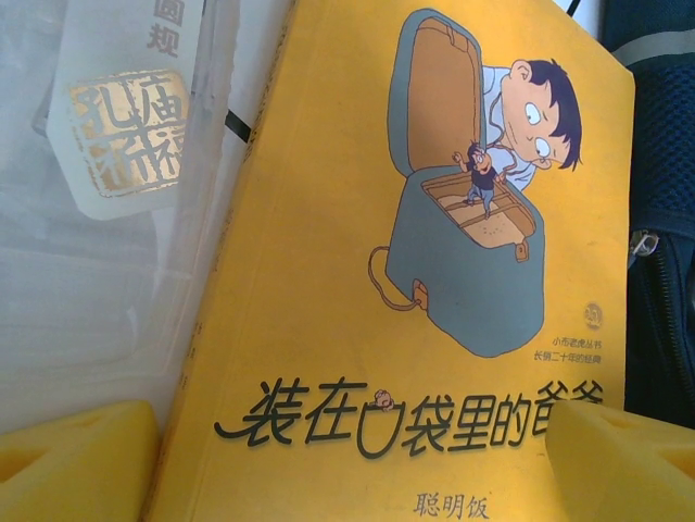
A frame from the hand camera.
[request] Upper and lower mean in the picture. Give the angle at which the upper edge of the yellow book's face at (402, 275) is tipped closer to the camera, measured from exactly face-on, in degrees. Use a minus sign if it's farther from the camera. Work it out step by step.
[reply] Normal (right, down, forward): x=0.48, y=-0.06, z=-0.87
Result: -2
